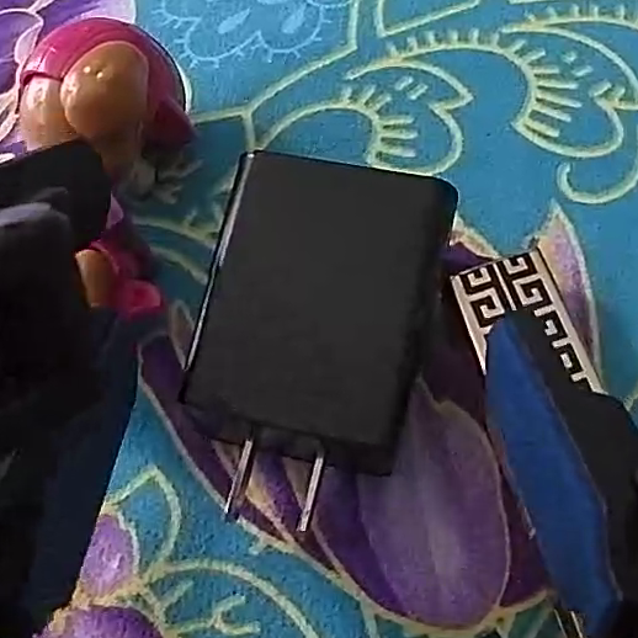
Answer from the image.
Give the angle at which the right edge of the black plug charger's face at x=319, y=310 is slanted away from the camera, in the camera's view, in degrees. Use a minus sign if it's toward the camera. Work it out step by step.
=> Normal (right, down, forward): x=-0.09, y=-0.31, z=-0.95
Result: -6
